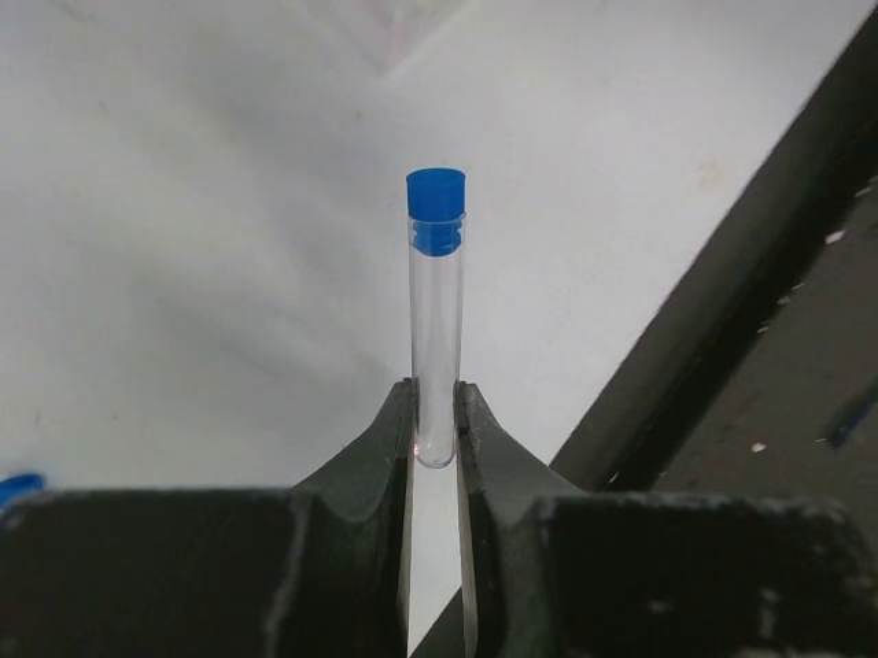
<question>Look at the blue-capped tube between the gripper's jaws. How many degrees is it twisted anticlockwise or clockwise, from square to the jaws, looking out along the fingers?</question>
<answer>clockwise by 1 deg</answer>
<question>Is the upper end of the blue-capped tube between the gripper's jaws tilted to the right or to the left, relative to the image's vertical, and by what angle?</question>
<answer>0 deg</answer>
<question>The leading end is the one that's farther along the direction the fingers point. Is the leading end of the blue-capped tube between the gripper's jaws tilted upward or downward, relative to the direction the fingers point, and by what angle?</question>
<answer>up by 73 deg</answer>
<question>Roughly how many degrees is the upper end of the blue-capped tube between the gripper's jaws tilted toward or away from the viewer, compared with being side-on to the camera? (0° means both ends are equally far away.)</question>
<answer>toward by 35 deg</answer>
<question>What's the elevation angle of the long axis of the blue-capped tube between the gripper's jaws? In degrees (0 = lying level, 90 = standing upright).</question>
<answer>24 deg</answer>
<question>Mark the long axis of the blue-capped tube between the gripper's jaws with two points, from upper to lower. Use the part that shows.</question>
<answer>[437, 169] and [434, 468]</answer>
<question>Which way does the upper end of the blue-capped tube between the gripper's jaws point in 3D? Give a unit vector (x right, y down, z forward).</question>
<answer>[0.01, -0.84, -0.55]</answer>
